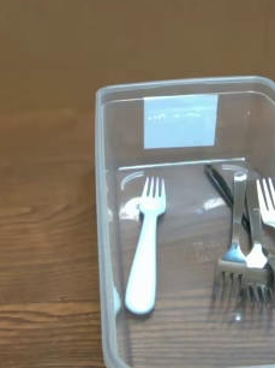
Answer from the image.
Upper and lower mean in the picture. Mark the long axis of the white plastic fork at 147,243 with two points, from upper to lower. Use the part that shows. 156,177 and 137,314
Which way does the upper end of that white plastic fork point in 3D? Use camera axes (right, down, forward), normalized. [0.12, -0.58, 0.81]
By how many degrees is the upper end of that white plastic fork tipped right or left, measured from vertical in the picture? right by 8°
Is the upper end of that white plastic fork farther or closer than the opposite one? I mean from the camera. farther
